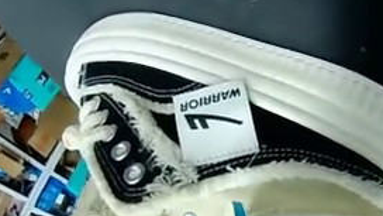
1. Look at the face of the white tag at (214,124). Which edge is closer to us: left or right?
right
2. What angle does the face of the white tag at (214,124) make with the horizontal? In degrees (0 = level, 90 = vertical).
75 deg
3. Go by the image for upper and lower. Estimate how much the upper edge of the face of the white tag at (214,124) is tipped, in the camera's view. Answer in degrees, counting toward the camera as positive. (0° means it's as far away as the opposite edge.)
-13
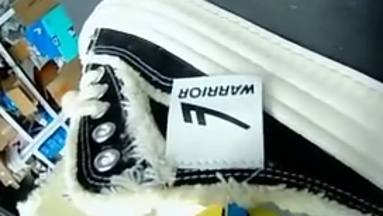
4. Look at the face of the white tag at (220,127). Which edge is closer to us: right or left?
right
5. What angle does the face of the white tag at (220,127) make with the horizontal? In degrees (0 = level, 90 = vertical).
80 deg
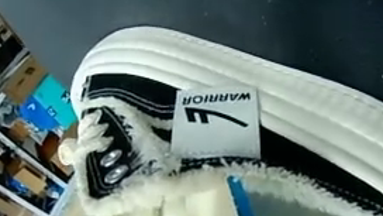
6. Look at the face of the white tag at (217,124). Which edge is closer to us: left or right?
right
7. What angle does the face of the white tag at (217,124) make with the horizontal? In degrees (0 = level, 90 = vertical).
78 deg
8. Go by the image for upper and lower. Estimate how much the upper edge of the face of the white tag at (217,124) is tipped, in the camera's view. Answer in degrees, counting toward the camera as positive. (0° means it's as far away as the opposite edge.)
-23
